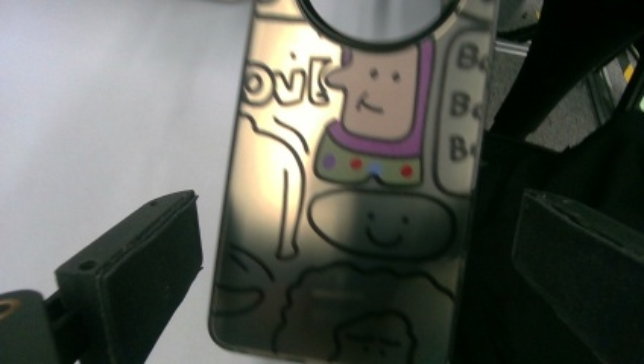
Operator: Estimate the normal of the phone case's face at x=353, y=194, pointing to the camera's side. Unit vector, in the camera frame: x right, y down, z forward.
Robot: (-0.05, -0.01, -1.00)
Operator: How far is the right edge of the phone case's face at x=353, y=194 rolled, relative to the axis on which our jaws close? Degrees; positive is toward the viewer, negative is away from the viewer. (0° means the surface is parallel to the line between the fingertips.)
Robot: 3
